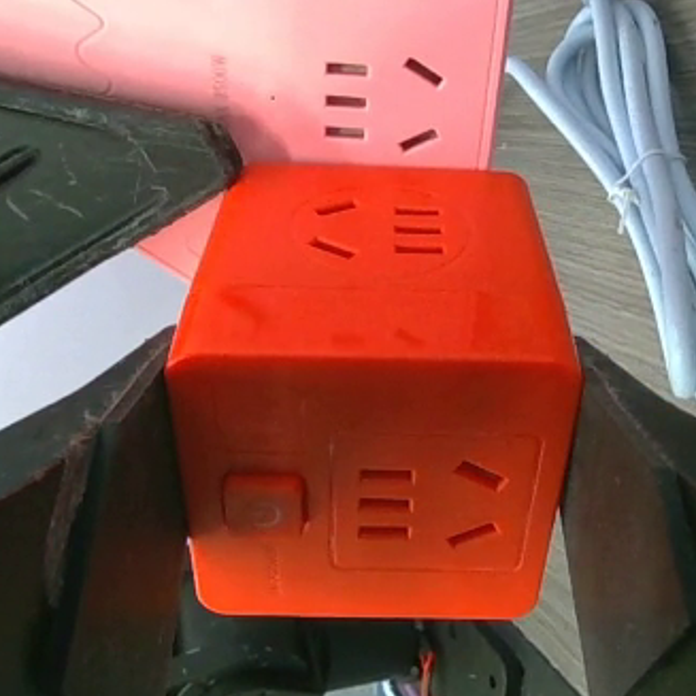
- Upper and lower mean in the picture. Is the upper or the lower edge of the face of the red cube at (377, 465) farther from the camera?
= the lower edge
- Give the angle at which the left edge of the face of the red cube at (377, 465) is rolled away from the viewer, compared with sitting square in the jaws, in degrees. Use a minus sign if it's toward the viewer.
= -1
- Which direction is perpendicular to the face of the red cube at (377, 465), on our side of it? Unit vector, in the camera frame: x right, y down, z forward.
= (-0.03, 0.55, -0.83)
